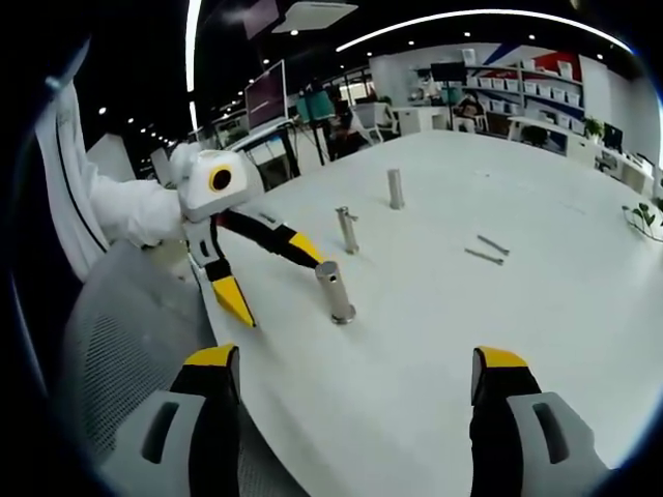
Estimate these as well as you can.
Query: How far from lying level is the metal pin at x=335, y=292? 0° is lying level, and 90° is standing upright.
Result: 86 degrees
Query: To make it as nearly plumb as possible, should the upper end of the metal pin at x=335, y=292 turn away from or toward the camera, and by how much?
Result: turn it 4 degrees toward the camera
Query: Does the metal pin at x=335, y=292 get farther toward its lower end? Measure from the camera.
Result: yes
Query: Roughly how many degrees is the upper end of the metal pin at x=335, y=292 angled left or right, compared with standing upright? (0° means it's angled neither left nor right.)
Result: 0 degrees
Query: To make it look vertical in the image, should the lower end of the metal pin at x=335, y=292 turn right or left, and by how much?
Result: turn it 21 degrees left
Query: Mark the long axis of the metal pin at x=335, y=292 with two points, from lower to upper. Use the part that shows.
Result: x=347, y=323 and x=324, y=262
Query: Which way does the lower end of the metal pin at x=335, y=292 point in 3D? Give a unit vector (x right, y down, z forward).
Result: x=0.26, y=0.81, z=0.52
